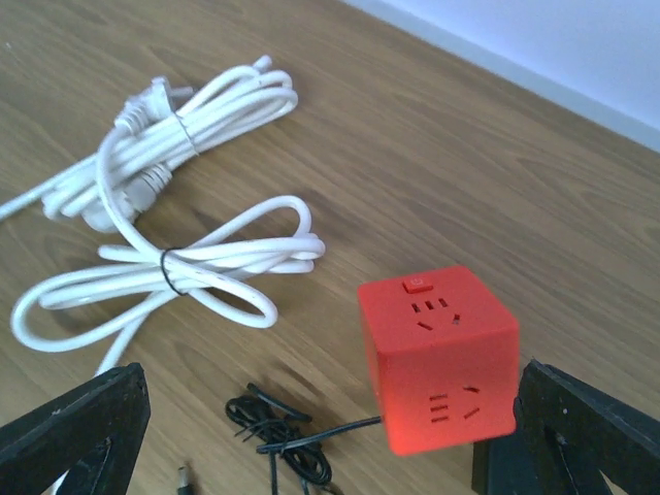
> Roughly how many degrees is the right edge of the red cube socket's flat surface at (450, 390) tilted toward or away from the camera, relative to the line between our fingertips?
5 degrees away
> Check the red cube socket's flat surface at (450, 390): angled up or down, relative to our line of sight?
down
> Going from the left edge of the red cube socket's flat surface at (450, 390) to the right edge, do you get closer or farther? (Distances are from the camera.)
farther
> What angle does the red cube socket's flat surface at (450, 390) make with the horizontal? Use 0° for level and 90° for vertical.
42 degrees
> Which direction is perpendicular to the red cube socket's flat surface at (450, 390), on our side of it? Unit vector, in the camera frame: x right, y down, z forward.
[0.09, 0.36, -0.93]
